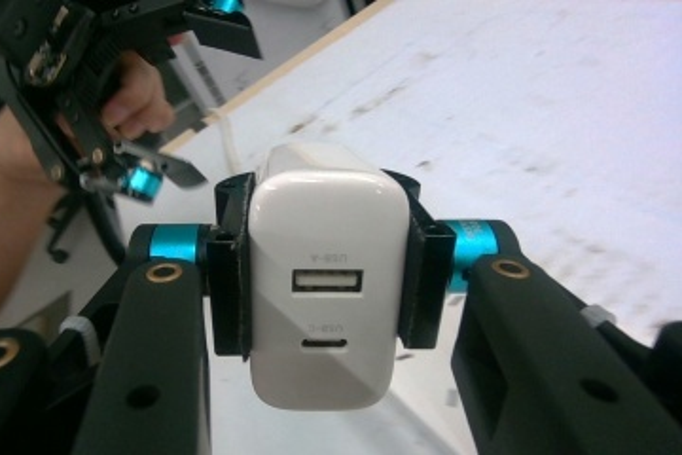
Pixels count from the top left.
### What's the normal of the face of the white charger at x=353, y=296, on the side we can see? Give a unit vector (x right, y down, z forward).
[0.12, 0.29, -0.95]

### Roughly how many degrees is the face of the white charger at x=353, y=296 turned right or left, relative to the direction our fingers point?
1 degree left

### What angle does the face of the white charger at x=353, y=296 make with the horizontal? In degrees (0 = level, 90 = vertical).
65 degrees

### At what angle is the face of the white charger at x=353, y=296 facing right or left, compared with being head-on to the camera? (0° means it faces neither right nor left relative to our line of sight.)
9 degrees right

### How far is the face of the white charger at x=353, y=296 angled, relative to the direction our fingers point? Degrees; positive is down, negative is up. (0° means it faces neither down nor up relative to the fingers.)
-1

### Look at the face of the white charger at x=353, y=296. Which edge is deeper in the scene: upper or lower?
Lower

